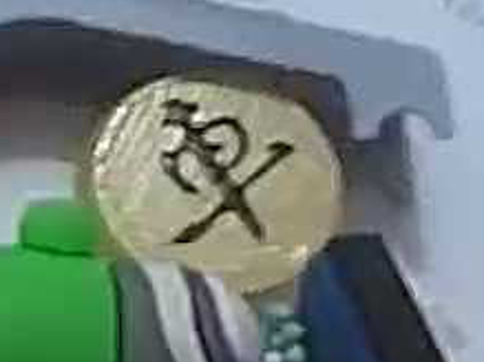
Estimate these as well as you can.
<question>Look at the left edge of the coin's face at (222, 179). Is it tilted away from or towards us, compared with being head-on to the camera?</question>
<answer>towards</answer>
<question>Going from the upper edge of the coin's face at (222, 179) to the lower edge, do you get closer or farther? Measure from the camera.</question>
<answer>closer</answer>
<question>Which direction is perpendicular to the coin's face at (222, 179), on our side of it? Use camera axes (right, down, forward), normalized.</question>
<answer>x=0.22, y=-0.37, z=-0.90</answer>
